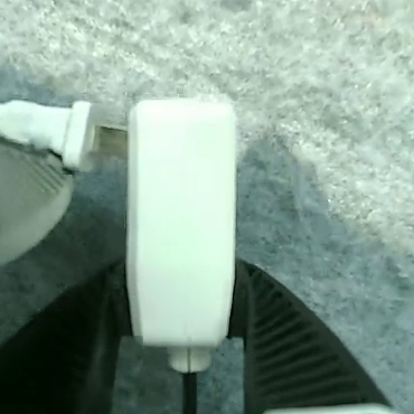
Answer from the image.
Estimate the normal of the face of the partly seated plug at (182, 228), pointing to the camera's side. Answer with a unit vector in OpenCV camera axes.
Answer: (0.07, 0.07, -1.00)
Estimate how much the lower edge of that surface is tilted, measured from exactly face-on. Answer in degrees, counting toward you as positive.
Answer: -7
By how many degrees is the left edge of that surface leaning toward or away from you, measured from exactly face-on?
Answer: toward by 1 deg
